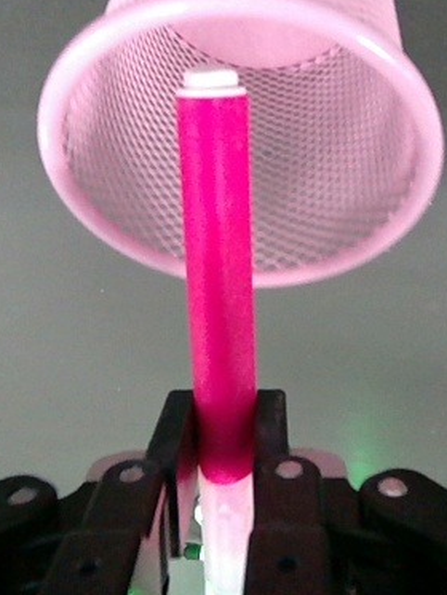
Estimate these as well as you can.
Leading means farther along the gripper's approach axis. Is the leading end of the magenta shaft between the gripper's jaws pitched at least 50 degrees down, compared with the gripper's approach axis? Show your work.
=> Ends: lower x=228, y=482; upper x=210, y=91
Axis, upper to lower (right, down, forward): [0.04, 0.88, 0.47]
Fingers: [0.07, -0.21, 0.97]
Result: Yep
